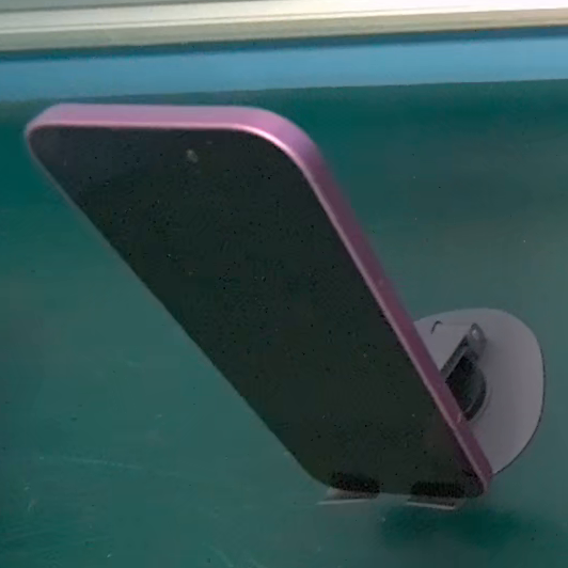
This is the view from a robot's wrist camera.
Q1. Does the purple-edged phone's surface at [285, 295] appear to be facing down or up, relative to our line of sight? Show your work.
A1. Normal (right, down, forward): [-0.43, 0.68, -0.60]
Result: Down

